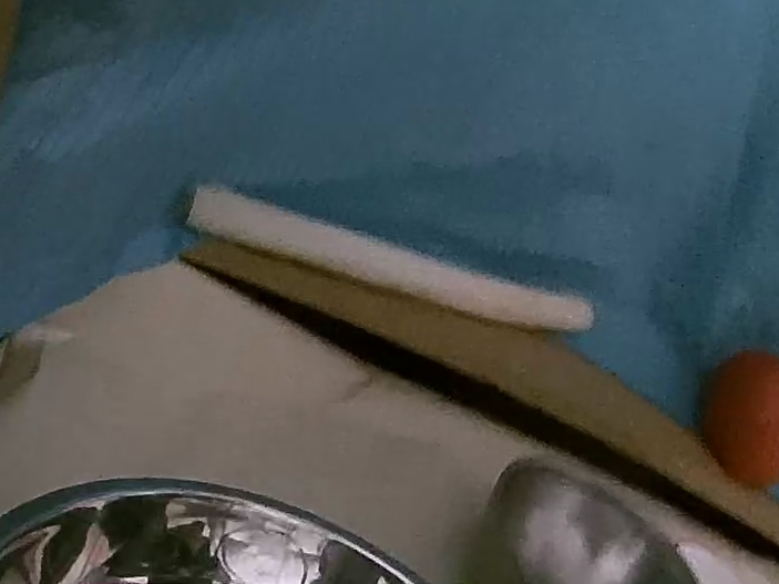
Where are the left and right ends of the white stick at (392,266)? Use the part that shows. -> (189,214) and (590,334)
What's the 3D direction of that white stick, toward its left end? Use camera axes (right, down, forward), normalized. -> [-0.90, -0.23, -0.38]
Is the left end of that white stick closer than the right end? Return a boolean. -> true
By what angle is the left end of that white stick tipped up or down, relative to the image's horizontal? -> 17° up
